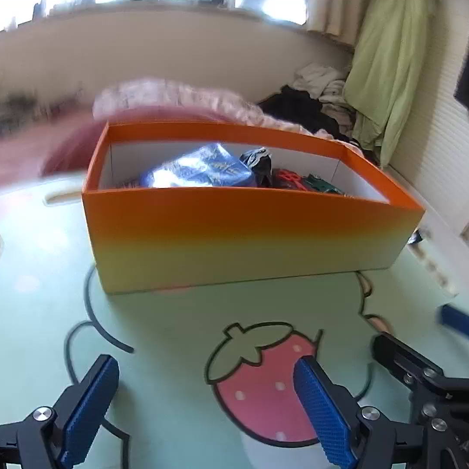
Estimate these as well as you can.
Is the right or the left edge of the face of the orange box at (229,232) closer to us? left
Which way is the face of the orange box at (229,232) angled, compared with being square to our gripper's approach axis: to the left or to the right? right
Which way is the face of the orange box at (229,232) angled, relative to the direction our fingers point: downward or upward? down
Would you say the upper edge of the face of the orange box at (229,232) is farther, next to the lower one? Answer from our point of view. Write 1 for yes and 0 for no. 0
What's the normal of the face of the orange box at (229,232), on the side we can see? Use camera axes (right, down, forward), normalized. [0.27, 0.64, -0.72]
